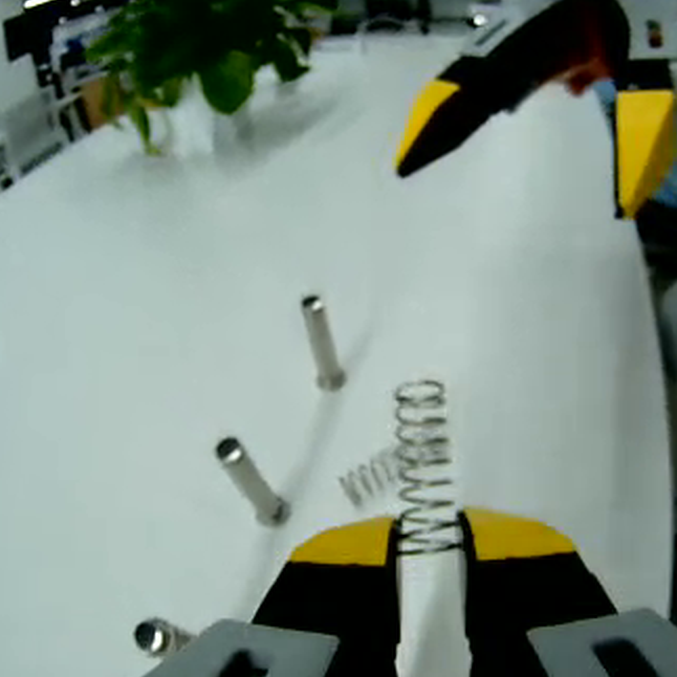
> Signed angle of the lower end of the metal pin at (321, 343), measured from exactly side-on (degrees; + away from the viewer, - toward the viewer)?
44
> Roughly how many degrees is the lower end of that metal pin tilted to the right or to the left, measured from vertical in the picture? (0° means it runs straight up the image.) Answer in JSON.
{"direction": "right", "degrees": 14}
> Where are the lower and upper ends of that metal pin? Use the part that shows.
(334, 390) and (310, 295)
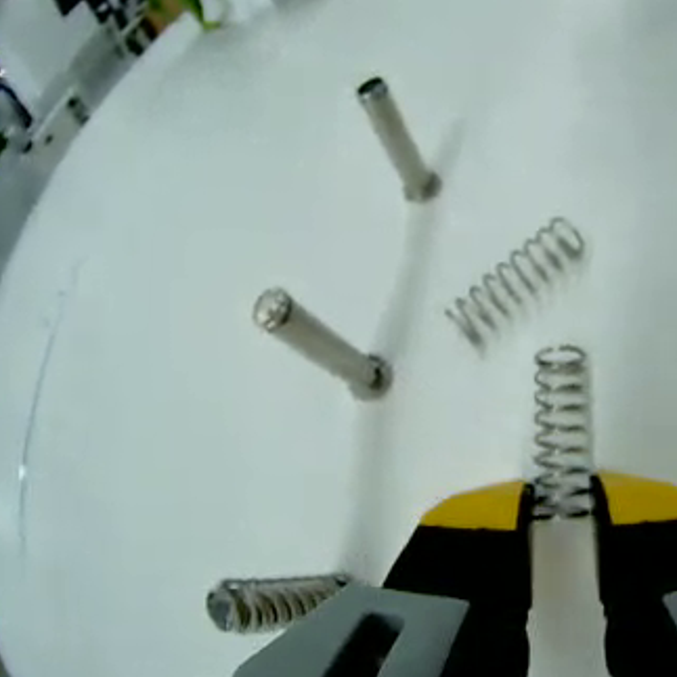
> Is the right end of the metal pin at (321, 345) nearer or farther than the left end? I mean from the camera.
Farther
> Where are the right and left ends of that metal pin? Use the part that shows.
(386, 389) and (258, 297)
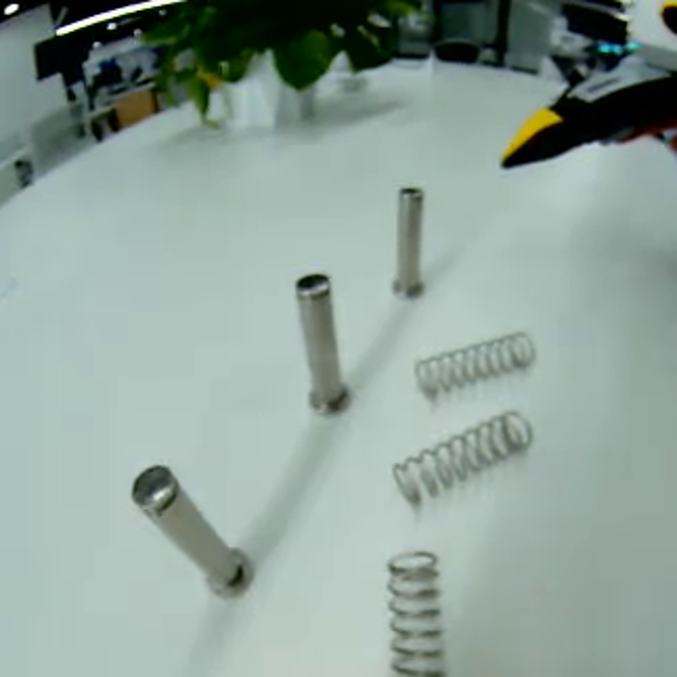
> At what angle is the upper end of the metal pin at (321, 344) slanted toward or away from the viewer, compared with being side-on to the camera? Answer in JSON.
{"direction": "toward", "degrees": 43}
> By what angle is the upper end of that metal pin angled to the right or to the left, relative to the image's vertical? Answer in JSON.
{"direction": "left", "degrees": 9}
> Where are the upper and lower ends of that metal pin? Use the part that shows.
(311, 274) and (332, 413)
